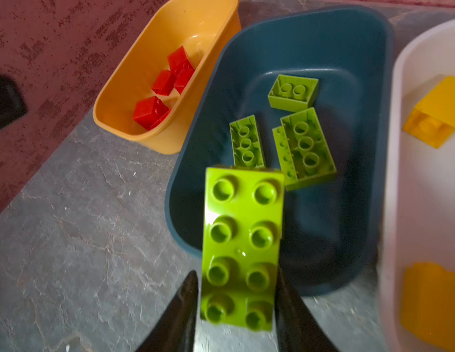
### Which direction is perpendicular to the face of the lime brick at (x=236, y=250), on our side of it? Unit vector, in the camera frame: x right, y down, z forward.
[-0.08, 0.09, -0.99]

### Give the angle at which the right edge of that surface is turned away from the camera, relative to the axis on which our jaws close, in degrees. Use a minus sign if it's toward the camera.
-4

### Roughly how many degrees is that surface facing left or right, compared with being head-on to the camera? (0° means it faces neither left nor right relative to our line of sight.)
3 degrees left

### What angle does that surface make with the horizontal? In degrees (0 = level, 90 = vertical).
32 degrees

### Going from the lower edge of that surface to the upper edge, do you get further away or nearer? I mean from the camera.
nearer

